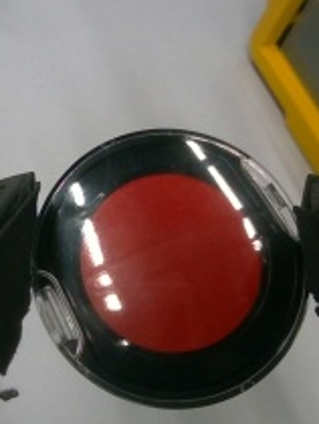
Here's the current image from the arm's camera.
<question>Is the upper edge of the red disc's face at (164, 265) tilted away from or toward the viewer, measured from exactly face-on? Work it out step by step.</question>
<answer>Normal (right, down, forward): [0.07, -0.31, -0.95]
Result: Away.</answer>
